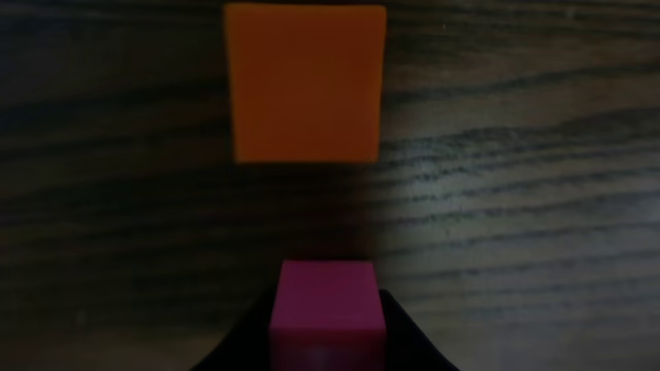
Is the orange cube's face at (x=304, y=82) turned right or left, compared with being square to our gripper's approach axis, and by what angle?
right by 6°

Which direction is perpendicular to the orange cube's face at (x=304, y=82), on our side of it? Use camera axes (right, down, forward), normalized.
x=0.07, y=0.34, z=-0.94

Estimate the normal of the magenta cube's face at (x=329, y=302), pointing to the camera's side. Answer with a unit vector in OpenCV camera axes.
x=0.05, y=-0.92, z=-0.38

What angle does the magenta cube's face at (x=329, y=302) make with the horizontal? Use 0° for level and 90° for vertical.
87°

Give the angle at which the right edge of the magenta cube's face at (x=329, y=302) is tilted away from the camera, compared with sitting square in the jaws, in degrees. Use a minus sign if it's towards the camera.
3

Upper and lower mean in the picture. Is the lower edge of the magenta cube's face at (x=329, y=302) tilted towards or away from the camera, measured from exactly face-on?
towards

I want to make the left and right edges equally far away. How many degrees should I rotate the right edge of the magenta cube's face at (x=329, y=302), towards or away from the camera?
turn it towards the camera by 5°

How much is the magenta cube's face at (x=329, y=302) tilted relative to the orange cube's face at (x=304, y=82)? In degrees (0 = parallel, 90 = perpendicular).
88°

